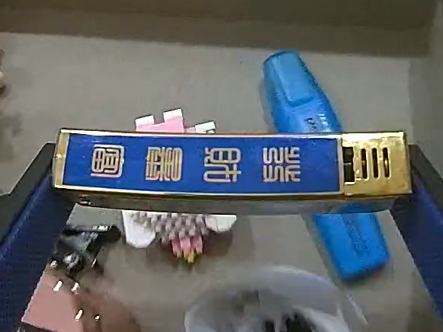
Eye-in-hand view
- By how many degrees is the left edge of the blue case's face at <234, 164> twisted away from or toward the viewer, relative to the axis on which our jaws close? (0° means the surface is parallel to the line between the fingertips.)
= 1° away from the viewer.
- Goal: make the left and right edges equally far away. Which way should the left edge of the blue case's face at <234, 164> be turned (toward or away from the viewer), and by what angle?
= Turn it 1° toward the viewer.
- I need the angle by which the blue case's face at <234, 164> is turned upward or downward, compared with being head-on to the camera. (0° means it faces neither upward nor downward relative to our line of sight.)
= 16° upward.
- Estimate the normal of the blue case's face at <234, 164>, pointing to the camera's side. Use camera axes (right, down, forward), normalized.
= x=-0.04, y=-0.28, z=-0.96
